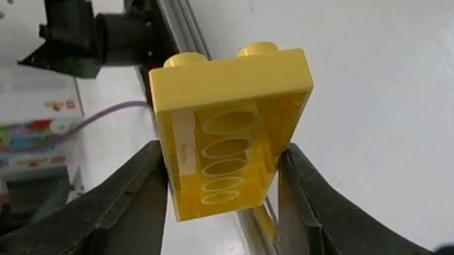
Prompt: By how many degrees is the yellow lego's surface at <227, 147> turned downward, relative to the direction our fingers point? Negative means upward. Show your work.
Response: Normal (right, down, forward): (0.17, 0.91, -0.38)
Fingers: (0.03, -0.81, 0.58)
Result: 13

